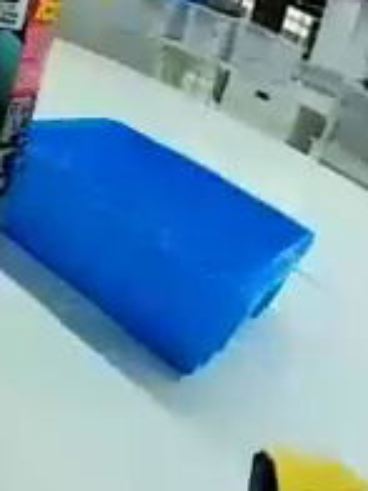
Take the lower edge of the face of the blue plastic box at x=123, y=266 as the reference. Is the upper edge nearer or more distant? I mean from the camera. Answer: Nearer.
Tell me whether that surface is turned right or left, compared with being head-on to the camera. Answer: Left.
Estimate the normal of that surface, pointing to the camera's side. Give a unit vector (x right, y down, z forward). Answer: (-0.49, 0.28, -0.83)
